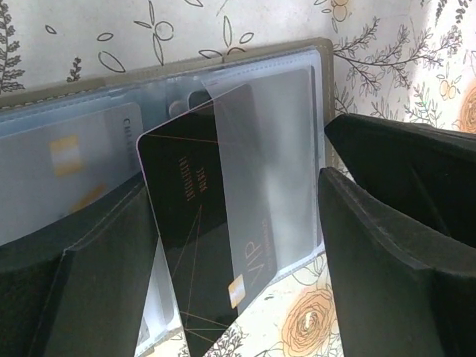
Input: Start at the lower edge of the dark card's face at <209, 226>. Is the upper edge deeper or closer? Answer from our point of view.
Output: Closer.
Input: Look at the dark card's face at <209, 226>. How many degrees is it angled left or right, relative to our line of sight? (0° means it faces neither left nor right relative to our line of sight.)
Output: 49° right.
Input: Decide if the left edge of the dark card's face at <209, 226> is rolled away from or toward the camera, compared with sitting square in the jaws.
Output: Toward the camera.
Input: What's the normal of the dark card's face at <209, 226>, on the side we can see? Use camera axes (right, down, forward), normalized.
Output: x=0.77, y=0.19, z=-0.61
